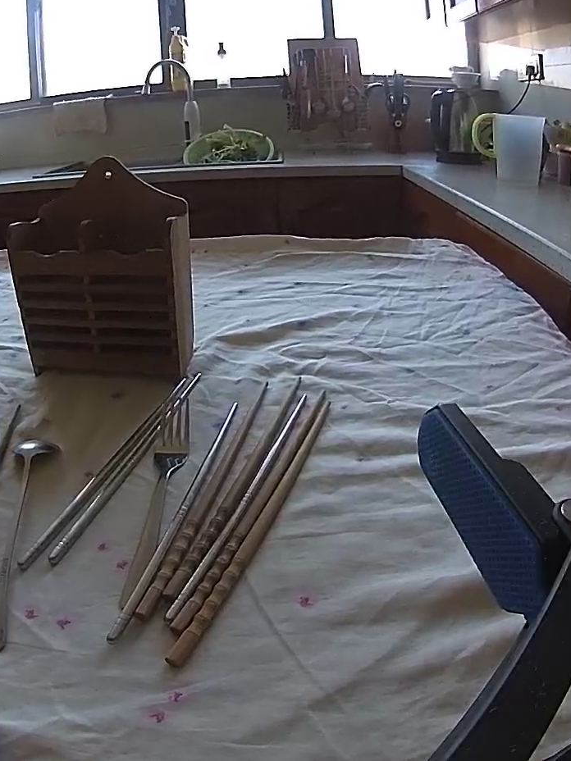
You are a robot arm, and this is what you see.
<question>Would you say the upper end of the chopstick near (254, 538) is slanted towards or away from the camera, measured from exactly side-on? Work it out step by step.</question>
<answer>Ends: upper (329, 402); lower (170, 665)
Axis, lower to upper (right, down, forward): (0.32, -0.46, 0.83)
Result: Away</answer>
